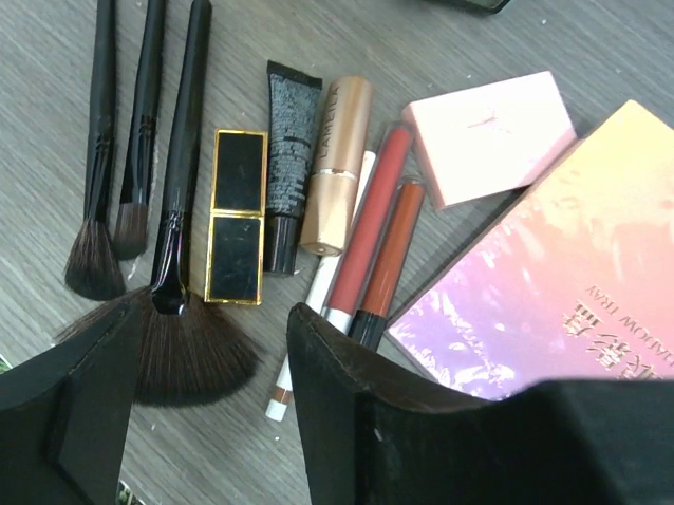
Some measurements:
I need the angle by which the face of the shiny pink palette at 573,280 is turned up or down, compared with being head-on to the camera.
7° up
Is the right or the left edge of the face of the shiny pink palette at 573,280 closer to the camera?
Left
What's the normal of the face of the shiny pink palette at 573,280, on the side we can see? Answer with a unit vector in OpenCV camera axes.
[0.14, -0.16, -0.98]
